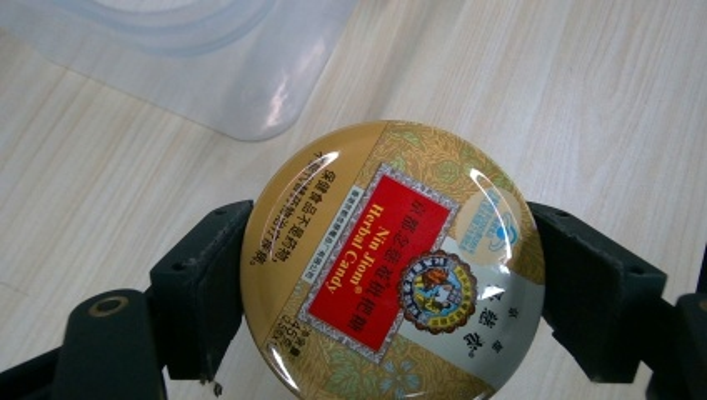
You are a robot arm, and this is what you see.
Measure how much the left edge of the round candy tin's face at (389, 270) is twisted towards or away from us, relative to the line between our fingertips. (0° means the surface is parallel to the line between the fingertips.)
0 degrees.
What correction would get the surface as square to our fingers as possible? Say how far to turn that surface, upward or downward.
Turn it down by 25 degrees.
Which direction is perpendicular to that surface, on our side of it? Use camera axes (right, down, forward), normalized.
[0.00, -0.13, -0.99]
